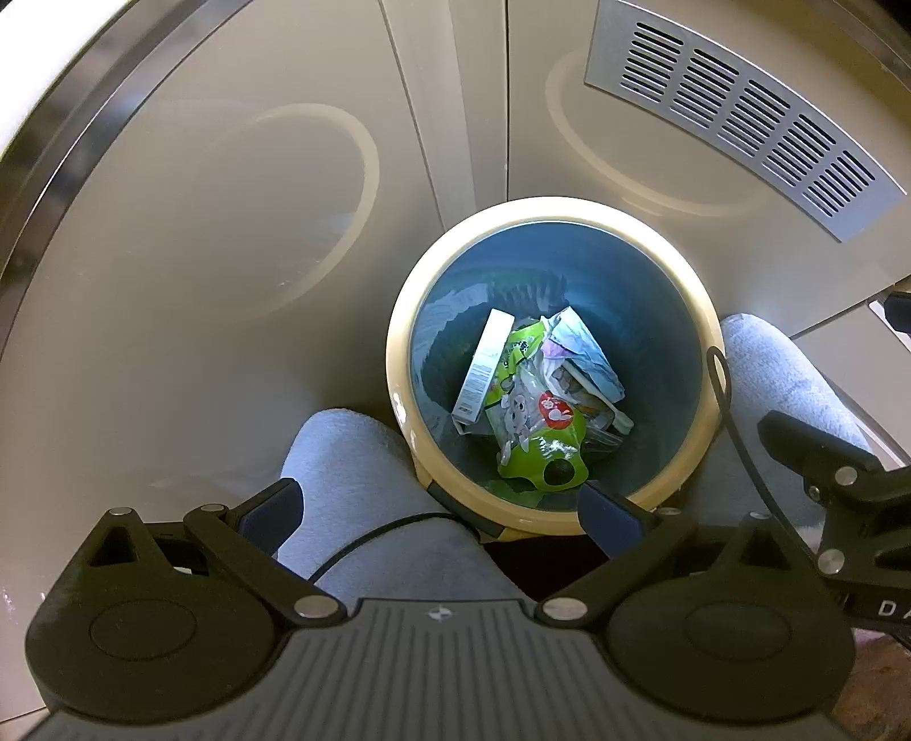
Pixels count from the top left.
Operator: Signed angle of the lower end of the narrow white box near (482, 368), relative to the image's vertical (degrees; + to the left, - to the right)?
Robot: 21
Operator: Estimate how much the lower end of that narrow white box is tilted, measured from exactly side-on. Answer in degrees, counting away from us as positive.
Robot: -6
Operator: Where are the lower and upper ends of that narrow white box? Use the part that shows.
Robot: (461, 424) and (503, 311)
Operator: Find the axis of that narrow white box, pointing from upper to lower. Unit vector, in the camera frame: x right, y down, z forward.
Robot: [-0.36, 0.93, -0.07]
